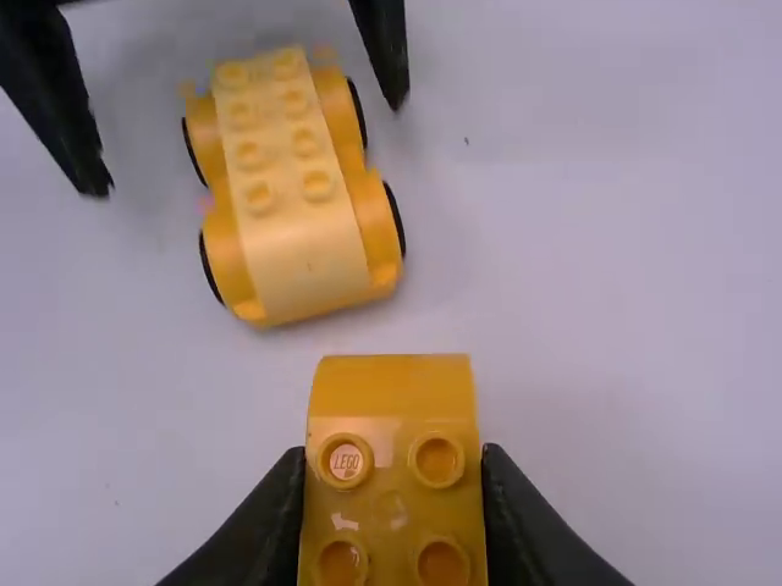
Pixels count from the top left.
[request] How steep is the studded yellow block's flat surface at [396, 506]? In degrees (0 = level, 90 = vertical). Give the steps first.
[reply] Normal (right, down, forward): [-0.03, -0.31, -0.95]
Up: [-0.02, -0.40, -0.92]
Result: 5°.
